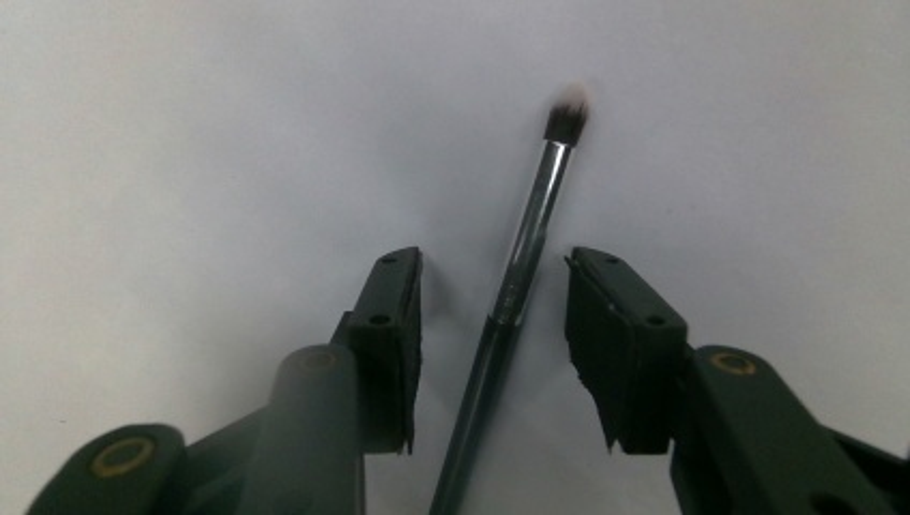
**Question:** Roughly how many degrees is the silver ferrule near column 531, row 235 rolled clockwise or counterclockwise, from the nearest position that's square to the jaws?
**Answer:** 14 degrees CW

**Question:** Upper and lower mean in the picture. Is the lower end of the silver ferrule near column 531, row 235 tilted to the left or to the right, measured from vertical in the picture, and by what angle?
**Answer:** 17 degrees left

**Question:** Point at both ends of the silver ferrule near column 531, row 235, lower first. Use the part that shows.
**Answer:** column 505, row 324 and column 559, row 143

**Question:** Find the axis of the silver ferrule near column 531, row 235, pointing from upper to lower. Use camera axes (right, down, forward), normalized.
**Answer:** [-0.25, 0.94, 0.22]

